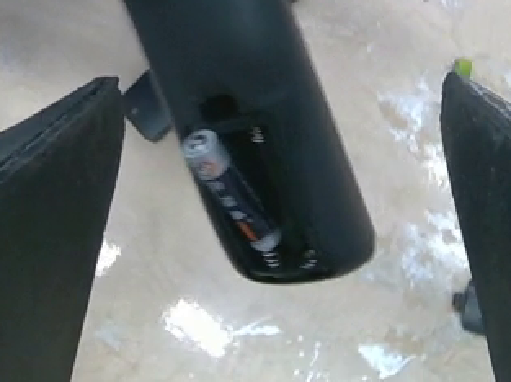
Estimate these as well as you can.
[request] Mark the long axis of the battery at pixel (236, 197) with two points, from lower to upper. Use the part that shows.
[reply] (283, 263) and (191, 133)
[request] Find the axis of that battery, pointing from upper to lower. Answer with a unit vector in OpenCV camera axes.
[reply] (0.50, 0.69, 0.52)
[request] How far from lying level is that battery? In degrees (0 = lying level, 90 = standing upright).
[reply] 43 degrees
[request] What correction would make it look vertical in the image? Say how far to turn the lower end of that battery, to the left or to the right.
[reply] turn it left by 35 degrees
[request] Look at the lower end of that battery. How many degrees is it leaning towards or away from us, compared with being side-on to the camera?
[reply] away by 31 degrees
